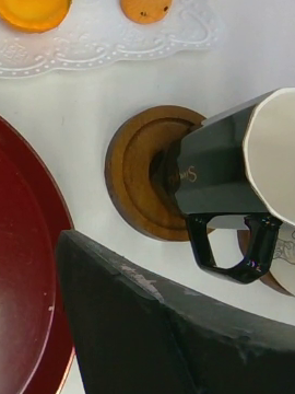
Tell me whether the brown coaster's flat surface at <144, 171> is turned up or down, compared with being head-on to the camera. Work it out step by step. Normal (right, down, forward): [0.52, -0.11, -0.85]
Result: Up.
